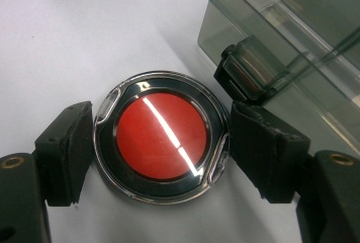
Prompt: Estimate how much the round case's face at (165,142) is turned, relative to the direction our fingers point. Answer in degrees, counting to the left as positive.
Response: 2

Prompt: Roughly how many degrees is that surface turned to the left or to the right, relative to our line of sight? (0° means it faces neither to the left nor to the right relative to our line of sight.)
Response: 4° to the right

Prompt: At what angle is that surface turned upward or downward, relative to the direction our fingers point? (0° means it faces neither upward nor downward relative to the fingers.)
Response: 34° upward

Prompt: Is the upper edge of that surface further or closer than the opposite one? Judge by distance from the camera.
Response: further

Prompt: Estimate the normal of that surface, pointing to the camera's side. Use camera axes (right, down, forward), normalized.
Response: x=0.12, y=-0.28, z=-0.95

